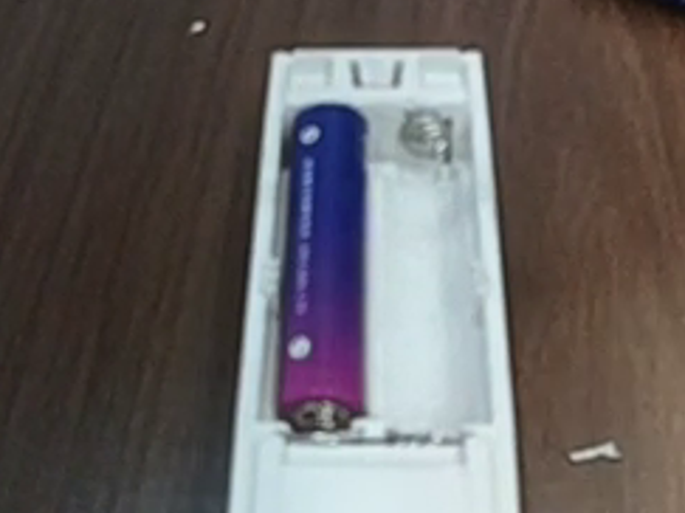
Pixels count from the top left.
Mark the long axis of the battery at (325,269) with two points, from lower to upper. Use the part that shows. (322,432) and (329,105)
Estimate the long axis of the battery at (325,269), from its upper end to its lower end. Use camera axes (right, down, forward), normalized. [-0.01, 0.80, -0.60]
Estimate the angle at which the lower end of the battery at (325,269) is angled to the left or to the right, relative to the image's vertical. to the left by 1 deg
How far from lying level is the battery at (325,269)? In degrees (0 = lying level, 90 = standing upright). 4 deg
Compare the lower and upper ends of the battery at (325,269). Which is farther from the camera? the upper end
